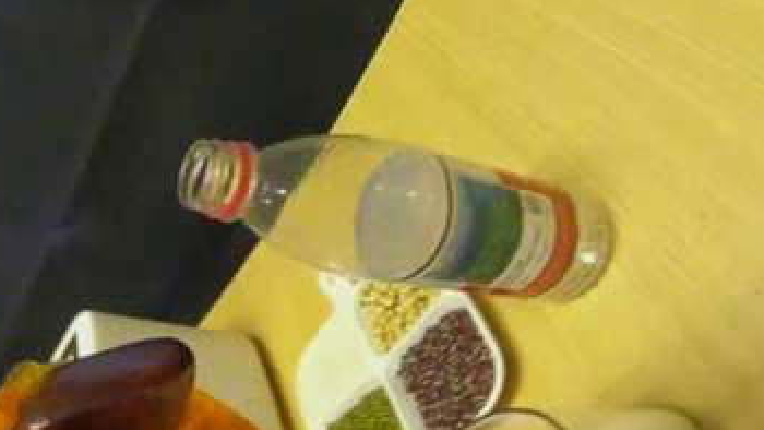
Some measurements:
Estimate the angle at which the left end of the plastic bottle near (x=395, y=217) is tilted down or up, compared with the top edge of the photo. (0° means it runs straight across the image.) 11° up
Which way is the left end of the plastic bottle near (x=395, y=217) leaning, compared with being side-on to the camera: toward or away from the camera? Toward the camera
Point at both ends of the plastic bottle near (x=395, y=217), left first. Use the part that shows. (x=179, y=173) and (x=607, y=255)
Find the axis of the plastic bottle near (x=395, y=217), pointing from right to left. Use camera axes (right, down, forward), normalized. x=-0.87, y=-0.20, z=-0.45
